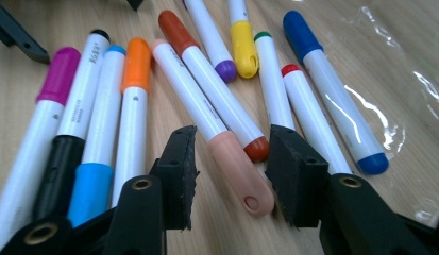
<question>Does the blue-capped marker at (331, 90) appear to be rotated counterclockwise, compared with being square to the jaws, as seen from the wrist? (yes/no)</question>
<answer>Yes.</answer>
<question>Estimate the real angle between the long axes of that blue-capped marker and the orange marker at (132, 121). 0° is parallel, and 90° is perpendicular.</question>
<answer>9 deg.</answer>
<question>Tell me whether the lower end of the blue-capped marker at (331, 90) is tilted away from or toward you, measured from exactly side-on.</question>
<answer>Toward.</answer>
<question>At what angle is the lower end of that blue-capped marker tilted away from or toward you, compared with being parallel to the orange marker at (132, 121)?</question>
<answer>Away by 4 deg.</answer>
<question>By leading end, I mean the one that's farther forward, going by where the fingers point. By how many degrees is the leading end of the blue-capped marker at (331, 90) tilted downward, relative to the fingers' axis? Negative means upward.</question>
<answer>-45</answer>
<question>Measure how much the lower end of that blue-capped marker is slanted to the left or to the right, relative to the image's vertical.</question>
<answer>Right by 30 deg.</answer>
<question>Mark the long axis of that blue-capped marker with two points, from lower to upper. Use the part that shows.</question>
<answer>(378, 173) and (287, 13)</answer>
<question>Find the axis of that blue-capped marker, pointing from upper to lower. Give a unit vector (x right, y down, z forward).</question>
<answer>x=0.24, y=0.86, z=-0.44</answer>
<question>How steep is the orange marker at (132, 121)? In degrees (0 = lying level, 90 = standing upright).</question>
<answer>2 deg.</answer>
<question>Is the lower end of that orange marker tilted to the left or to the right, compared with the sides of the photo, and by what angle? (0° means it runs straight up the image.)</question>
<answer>Left by 5 deg.</answer>
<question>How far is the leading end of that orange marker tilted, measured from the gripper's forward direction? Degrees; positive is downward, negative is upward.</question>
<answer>-46</answer>
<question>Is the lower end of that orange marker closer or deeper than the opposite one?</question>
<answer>Closer.</answer>
